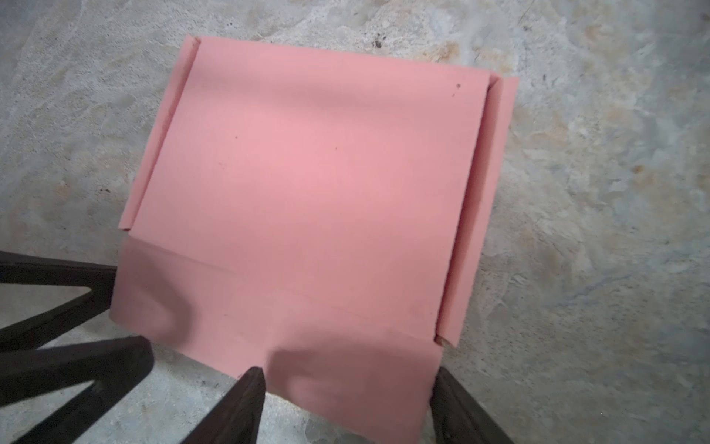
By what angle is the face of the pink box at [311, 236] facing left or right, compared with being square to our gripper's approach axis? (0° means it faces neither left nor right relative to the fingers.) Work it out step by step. Normal (right, down, forward): (-0.14, -0.22, -0.97)
Fingers: (-0.06, -0.39, 0.92)
Result: Left by 14°.
